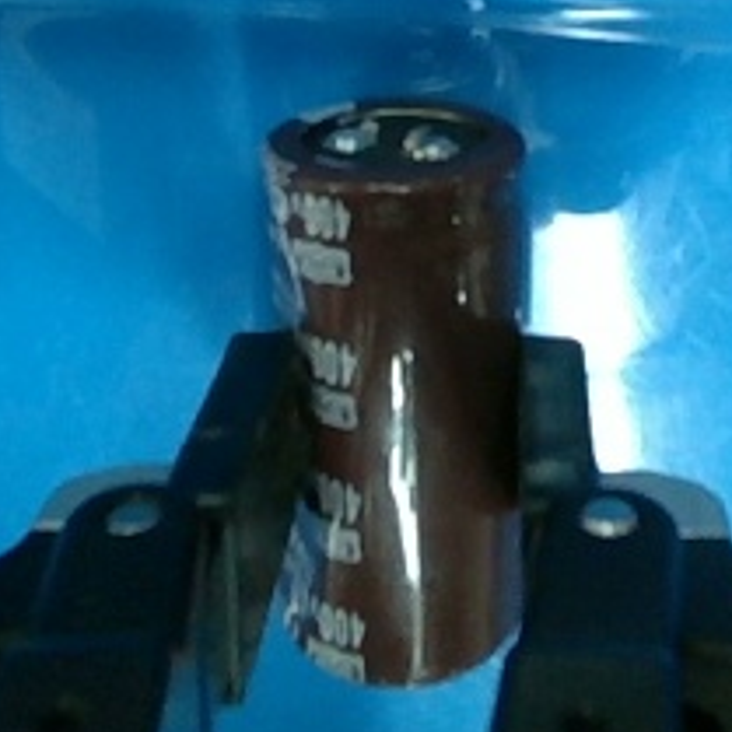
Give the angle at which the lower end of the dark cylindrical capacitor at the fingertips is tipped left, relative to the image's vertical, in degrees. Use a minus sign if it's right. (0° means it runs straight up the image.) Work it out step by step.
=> Ends: lower (423, 681); upper (391, 102)
Result: -3
